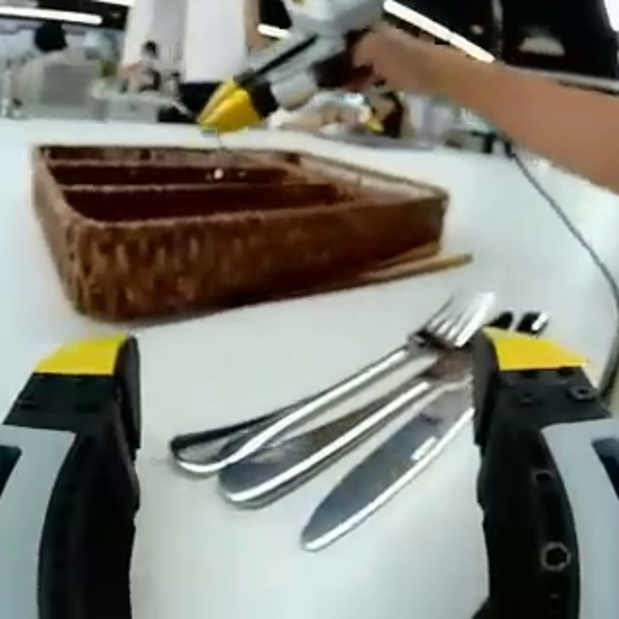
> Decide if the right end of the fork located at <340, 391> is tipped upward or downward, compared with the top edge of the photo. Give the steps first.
Ends: right <492, 293>; left <175, 463>
Result: Upward.
